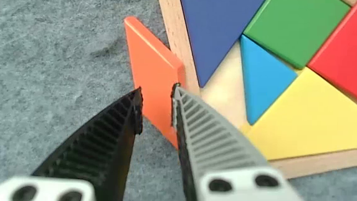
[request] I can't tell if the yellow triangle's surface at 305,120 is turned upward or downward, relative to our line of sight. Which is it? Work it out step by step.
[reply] Normal (right, down, forward): [0.03, 0.42, -0.91]
Result: Downward.
